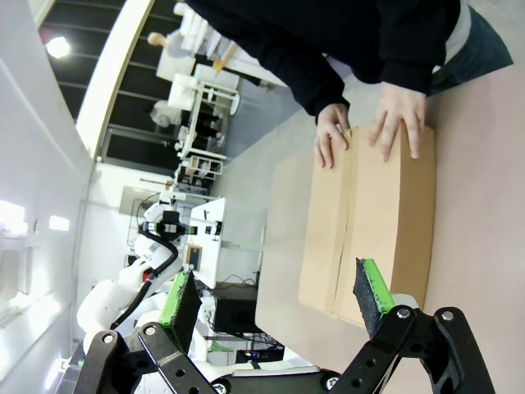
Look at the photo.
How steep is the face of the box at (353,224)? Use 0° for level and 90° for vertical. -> 1°
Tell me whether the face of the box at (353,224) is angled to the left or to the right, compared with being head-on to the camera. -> left
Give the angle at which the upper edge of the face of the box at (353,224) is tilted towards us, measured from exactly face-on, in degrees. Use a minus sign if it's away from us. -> -11
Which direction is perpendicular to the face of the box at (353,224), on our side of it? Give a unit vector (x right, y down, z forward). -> [-0.91, -0.18, -0.38]
